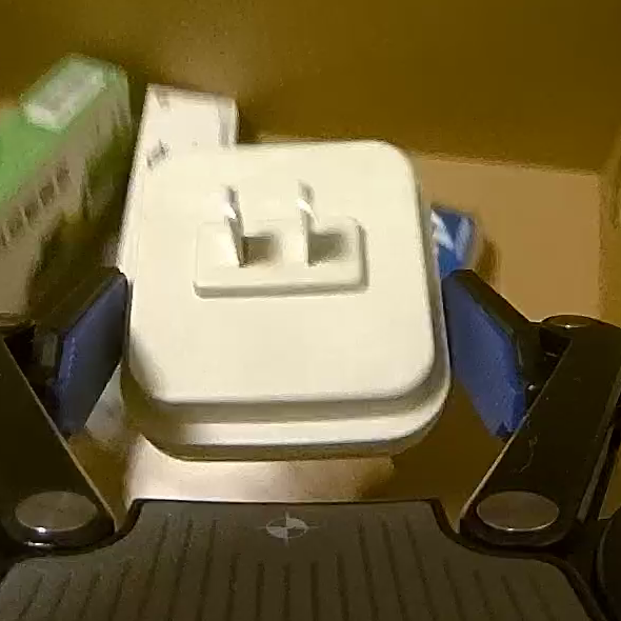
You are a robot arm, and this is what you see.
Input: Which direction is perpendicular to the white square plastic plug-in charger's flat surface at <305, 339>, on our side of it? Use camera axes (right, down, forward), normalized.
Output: x=-0.03, y=-0.43, z=-0.90
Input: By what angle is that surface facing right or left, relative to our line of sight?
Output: 2 degrees left
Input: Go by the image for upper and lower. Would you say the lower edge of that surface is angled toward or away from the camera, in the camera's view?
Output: toward
